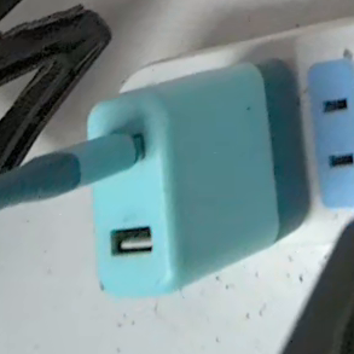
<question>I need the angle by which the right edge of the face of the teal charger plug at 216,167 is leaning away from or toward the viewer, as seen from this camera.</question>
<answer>41 degrees away</answer>
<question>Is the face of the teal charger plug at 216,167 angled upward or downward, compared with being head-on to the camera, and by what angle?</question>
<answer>6 degrees down</answer>
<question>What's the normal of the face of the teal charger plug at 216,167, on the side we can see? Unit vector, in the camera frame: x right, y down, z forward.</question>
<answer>(0.62, 0.09, -0.78)</answer>
